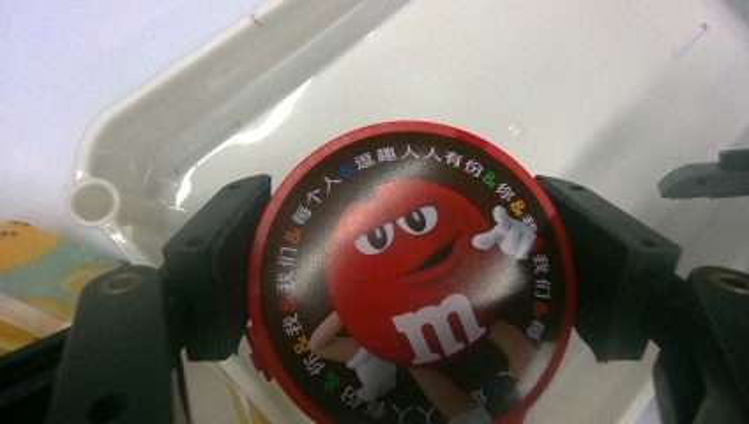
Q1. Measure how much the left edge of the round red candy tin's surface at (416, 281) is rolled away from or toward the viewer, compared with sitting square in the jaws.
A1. toward the viewer by 3 degrees

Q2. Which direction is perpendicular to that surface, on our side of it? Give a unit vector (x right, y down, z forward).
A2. x=0.05, y=-0.11, z=-0.99

